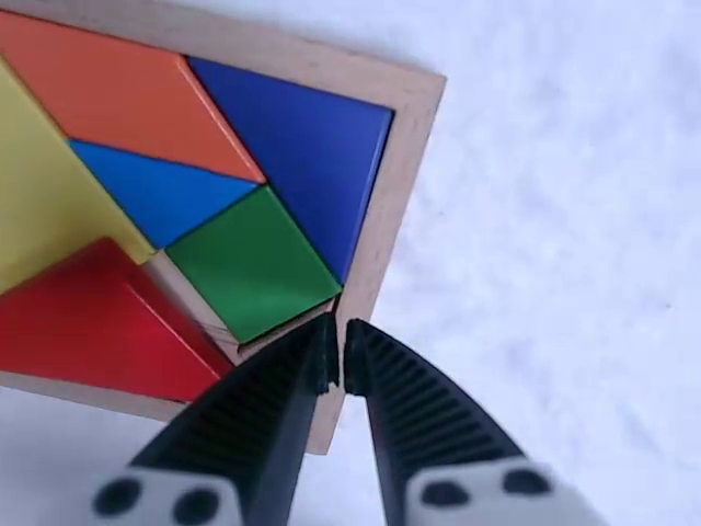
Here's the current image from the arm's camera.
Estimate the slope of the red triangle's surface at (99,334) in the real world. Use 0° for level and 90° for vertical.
3 degrees

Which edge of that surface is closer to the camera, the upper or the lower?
The upper edge

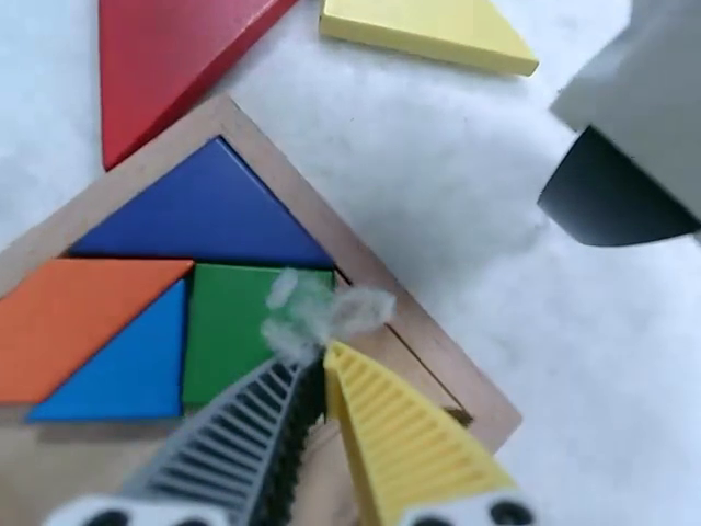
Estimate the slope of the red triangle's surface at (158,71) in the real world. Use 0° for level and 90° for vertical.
2 degrees

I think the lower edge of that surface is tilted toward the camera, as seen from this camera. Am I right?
Yes

